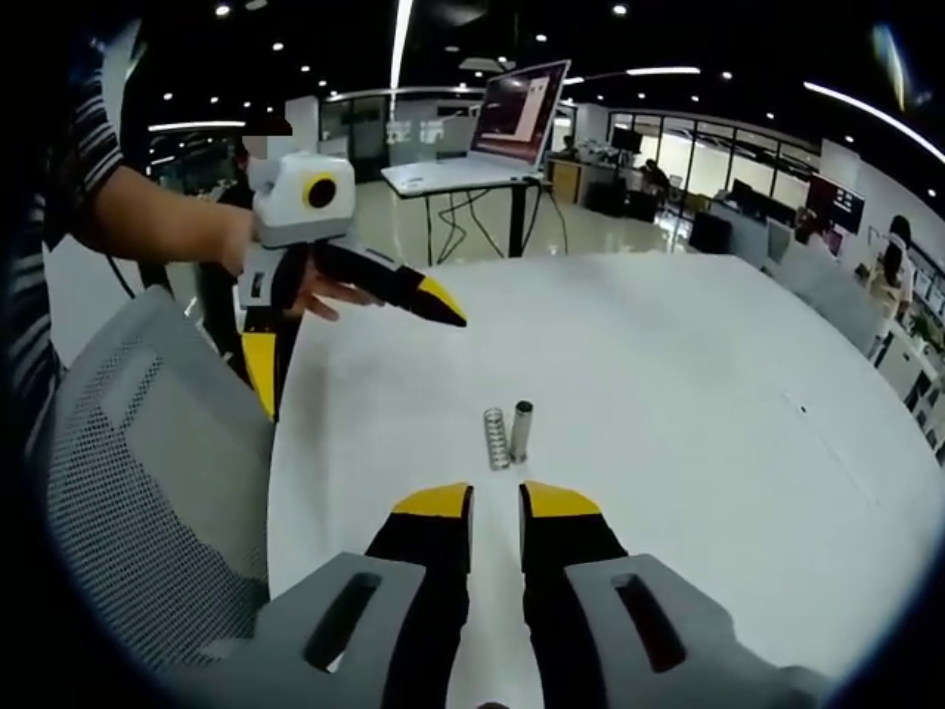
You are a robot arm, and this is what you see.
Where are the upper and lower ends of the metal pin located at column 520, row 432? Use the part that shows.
column 525, row 401 and column 516, row 463
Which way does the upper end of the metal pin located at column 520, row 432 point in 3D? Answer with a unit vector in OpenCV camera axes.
[-0.02, -0.78, -0.63]
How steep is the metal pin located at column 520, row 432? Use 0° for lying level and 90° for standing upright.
89°.
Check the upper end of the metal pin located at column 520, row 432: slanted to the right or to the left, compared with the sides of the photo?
To the right.
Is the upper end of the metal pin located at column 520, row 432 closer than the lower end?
Yep.
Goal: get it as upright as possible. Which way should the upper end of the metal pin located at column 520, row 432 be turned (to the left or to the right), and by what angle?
Turn it 1° to the right.
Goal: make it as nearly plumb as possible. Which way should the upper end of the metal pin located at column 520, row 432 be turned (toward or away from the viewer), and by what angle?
Turn it 1° away from the viewer.
